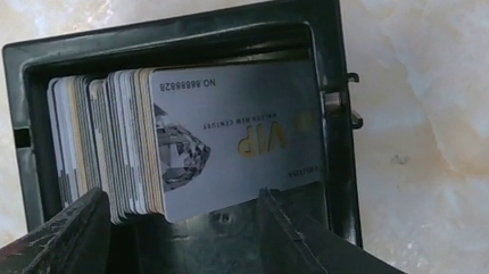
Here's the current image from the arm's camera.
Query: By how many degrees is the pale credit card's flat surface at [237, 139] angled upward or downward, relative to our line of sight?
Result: 1° downward
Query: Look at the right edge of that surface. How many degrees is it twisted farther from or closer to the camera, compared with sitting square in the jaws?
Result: 34° farther from the camera
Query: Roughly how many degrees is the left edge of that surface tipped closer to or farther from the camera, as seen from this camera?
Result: 39° closer to the camera
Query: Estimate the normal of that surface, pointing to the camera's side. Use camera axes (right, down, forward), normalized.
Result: (0.64, 0.01, -0.77)
